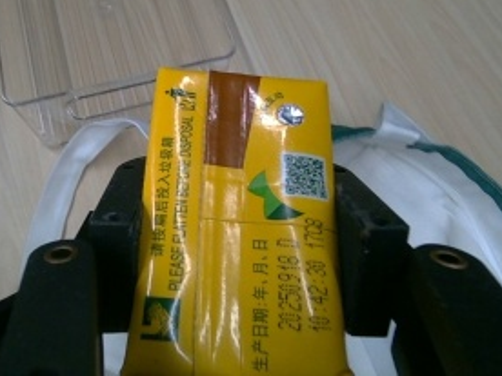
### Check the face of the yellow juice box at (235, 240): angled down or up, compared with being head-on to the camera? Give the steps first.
Normal (right, down, forward): x=0.15, y=-0.30, z=-0.94
Result: up

